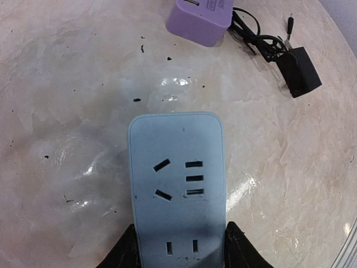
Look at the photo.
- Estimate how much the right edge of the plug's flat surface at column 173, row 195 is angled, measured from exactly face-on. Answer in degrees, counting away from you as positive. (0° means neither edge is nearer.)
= 3
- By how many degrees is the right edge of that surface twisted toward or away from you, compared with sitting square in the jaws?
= Away by 5 degrees
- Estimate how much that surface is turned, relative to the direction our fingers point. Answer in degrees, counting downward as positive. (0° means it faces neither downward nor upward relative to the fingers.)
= -31
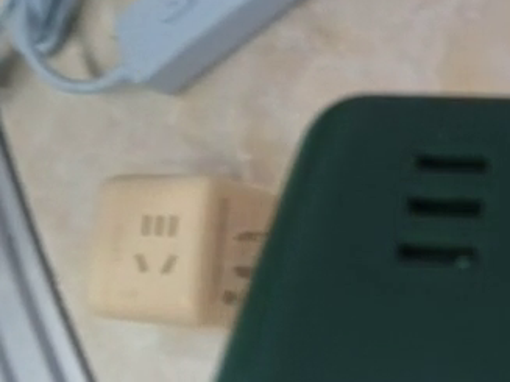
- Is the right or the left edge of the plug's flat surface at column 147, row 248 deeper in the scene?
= Left
